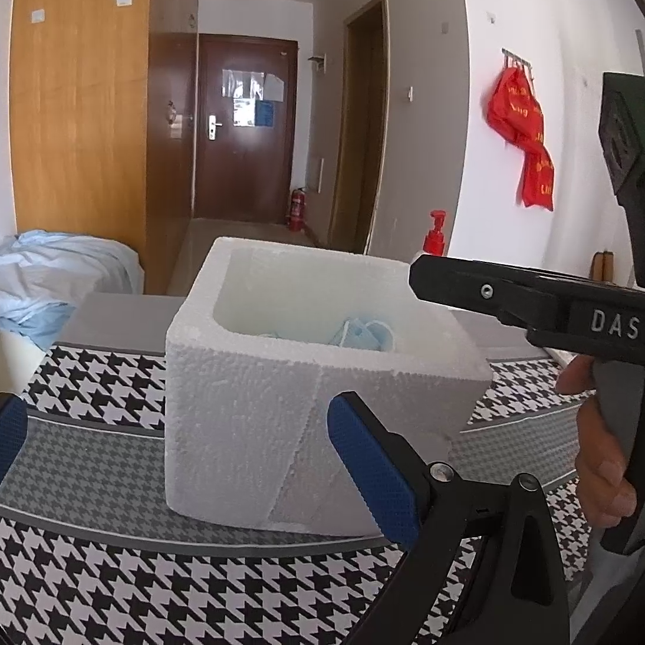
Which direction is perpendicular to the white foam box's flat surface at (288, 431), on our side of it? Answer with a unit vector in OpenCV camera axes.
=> (0.11, 0.49, -0.87)
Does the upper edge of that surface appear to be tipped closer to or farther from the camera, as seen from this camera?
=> closer to the camera
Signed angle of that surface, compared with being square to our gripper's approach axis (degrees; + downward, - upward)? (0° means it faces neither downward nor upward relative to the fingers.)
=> 10
